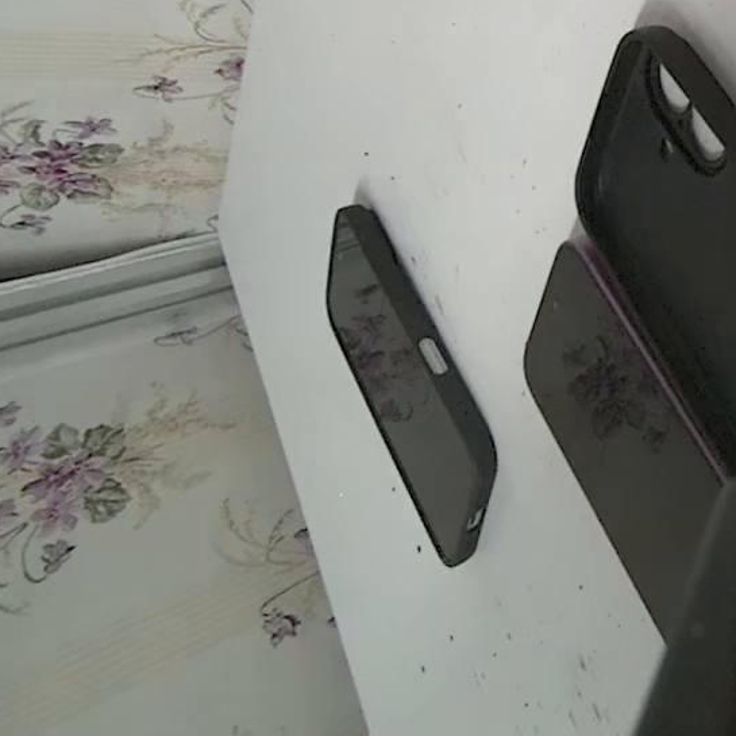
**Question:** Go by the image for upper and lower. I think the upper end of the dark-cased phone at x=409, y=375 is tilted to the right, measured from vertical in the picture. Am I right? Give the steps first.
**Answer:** Ends: upper x=340, y=209; lower x=480, y=549
Result: no

